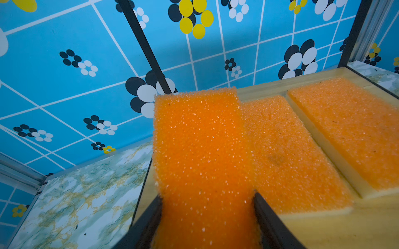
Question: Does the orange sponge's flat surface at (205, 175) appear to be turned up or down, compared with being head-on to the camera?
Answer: up

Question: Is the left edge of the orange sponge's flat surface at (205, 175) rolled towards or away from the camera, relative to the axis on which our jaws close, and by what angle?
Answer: 1° towards

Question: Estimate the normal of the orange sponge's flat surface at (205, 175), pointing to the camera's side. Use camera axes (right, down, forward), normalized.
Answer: x=-0.03, y=-0.45, z=-0.89

